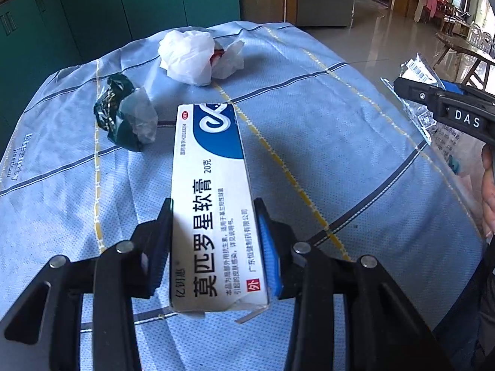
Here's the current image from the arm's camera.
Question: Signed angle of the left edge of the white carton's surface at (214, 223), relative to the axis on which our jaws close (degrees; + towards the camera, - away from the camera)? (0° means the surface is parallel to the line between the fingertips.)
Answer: -3

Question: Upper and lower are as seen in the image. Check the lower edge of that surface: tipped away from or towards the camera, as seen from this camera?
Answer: towards the camera

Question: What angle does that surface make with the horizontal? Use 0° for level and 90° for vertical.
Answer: 4°

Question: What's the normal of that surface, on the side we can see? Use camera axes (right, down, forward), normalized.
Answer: (0.07, -0.57, -0.82)

